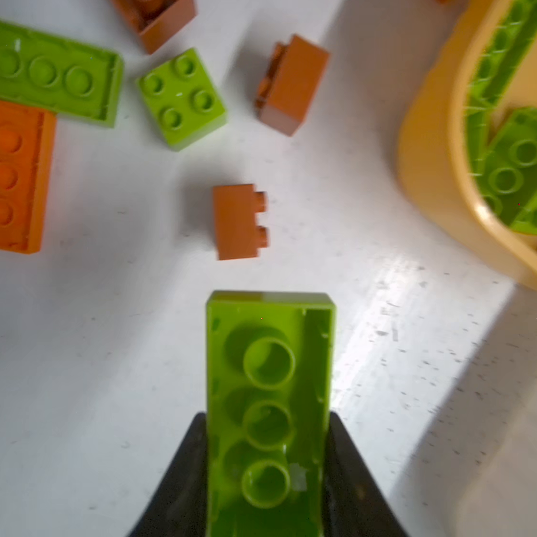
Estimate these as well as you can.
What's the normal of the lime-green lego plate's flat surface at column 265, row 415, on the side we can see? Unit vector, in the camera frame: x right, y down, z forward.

(0.00, 0.14, -0.99)

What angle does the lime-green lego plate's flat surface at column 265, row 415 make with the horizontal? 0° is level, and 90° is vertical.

7 degrees.

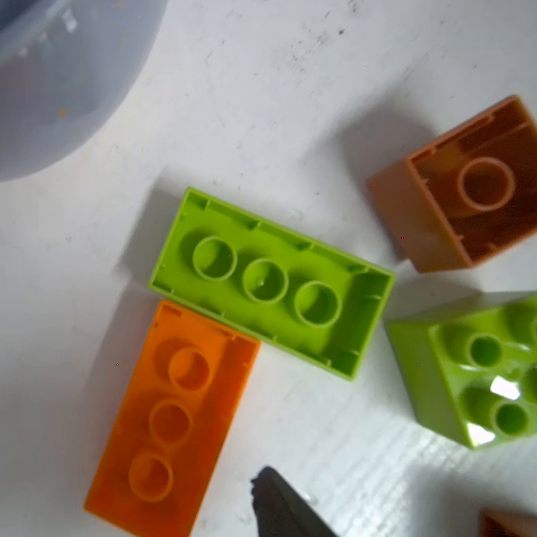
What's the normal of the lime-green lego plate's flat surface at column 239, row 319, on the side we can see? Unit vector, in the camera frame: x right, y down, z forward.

(0.31, -0.12, -0.94)

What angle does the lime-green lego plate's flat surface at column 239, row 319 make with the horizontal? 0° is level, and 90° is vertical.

3 degrees.

